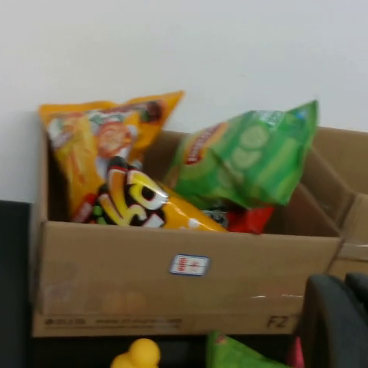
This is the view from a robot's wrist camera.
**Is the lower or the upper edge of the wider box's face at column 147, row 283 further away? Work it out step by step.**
Normal (right, down, forward): (0.20, 0.60, -0.77)
Result: lower

